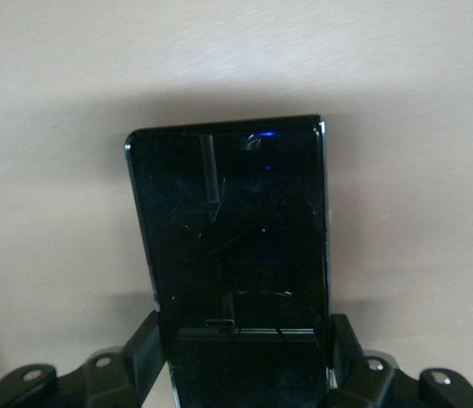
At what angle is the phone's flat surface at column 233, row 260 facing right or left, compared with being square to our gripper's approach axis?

Left by 3°

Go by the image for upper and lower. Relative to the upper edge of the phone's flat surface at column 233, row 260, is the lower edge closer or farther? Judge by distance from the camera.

Farther

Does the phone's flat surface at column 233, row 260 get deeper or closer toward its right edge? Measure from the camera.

Closer

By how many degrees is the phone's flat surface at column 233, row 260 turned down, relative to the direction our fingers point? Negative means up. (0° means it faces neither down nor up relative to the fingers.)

11

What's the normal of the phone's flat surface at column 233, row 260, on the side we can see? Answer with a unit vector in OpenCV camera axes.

[-0.15, 0.30, -0.94]

